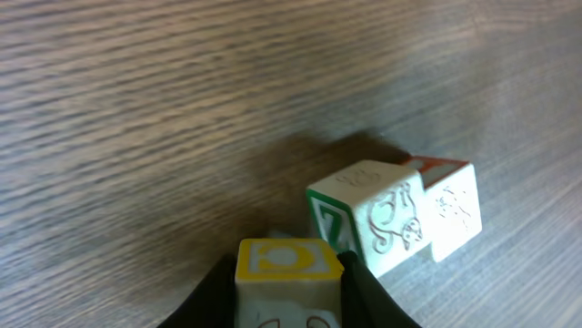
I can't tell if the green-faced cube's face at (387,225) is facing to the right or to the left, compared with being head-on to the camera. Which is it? right
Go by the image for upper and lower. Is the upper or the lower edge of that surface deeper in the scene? lower
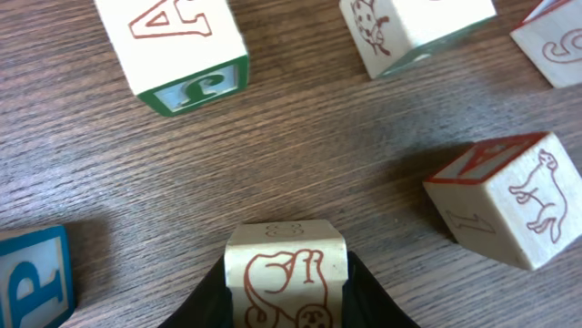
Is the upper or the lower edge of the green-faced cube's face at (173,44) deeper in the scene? upper
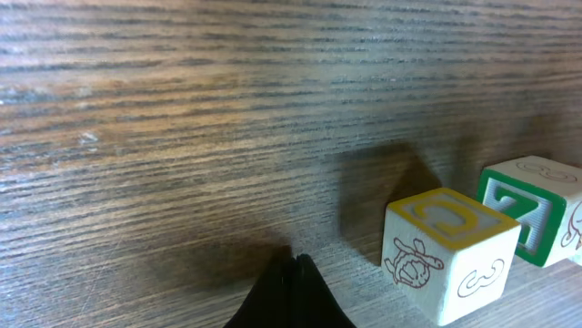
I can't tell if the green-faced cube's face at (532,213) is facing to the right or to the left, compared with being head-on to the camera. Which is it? left
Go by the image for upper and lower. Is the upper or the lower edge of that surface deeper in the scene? lower
